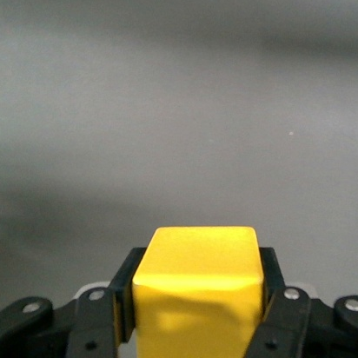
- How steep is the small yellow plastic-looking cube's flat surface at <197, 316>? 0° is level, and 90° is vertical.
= 7 deg
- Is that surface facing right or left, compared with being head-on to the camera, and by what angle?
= 4 deg left
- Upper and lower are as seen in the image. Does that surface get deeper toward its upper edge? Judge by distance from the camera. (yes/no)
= no
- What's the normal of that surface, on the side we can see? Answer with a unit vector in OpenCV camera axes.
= [-0.12, 0.28, -0.95]
